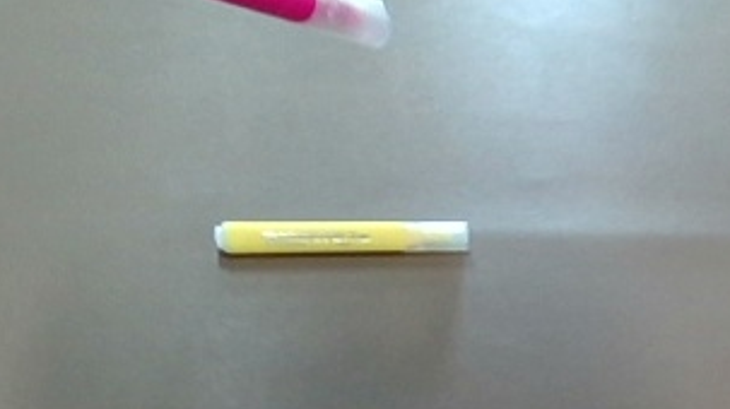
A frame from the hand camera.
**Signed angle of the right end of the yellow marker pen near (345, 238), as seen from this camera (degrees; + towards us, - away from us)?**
-3

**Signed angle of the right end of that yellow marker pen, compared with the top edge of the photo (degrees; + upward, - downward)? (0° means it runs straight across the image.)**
0

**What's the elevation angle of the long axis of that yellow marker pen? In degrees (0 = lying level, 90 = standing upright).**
2 degrees

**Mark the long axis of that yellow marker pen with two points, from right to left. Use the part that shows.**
(468, 238) and (214, 239)

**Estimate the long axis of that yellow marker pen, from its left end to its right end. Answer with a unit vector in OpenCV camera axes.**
(1.00, -0.02, 0.08)

